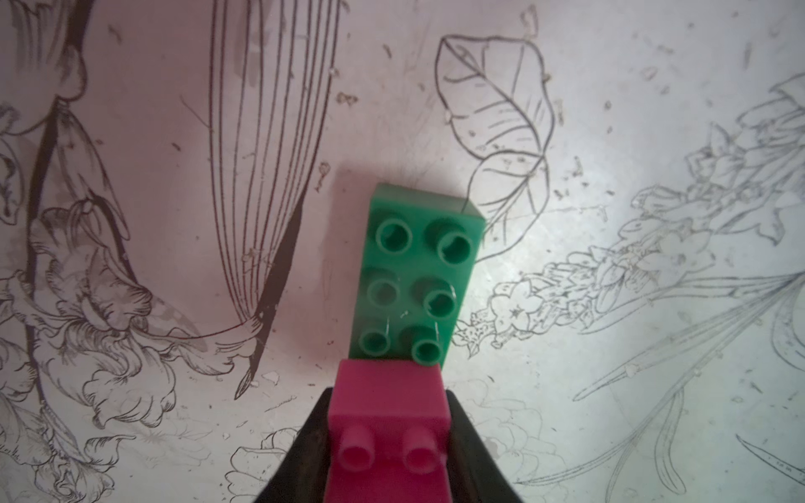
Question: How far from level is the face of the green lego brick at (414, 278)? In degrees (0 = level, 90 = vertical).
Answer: 3 degrees

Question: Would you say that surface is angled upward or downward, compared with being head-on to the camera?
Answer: downward

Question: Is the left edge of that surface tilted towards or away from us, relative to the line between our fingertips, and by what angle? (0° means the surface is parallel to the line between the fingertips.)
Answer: away from us by 3 degrees

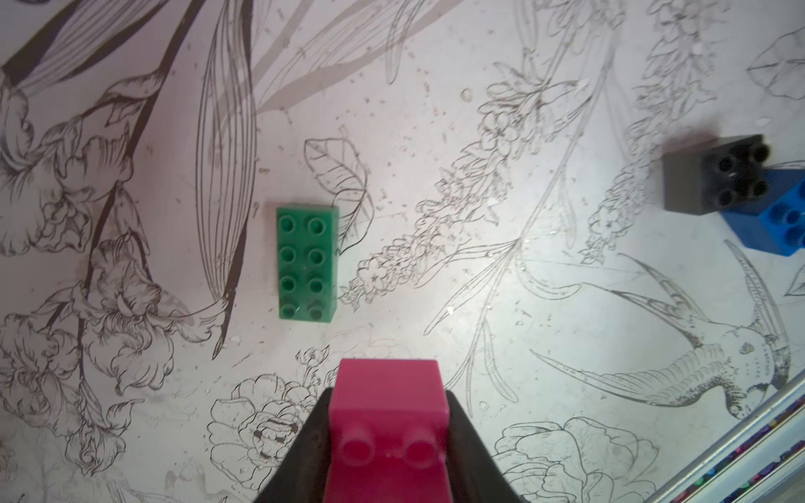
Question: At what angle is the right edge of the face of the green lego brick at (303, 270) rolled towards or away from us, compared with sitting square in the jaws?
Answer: away from us by 1 degree

